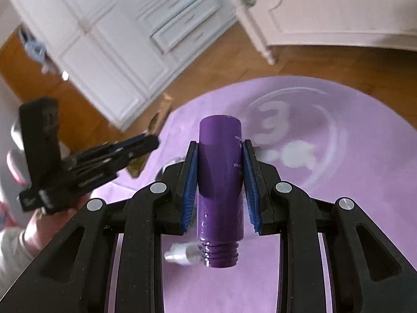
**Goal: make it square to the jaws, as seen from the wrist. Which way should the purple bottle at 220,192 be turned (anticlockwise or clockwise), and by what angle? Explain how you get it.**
Ends: upper 220,115; lower 219,268
Axis, lower to upper (right, down, forward): (0.02, -0.98, 0.21)
Fingers: (0.03, -0.51, 0.86)
Result: turn it anticlockwise by 1 deg

